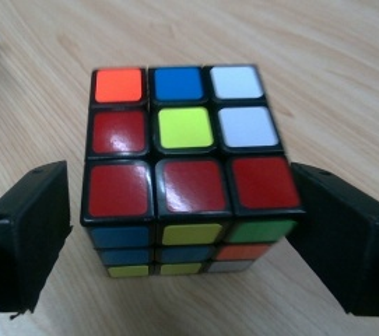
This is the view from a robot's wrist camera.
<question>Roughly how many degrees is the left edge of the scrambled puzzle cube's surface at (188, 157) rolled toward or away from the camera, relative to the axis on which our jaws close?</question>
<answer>1° away</answer>
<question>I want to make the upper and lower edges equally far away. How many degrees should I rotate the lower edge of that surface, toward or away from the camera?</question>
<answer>turn it 32° away from the camera</answer>
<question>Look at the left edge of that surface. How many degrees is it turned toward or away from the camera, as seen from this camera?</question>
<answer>8° toward</answer>
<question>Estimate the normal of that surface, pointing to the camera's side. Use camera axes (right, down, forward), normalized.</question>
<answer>[0.12, -0.49, -0.86]</answer>
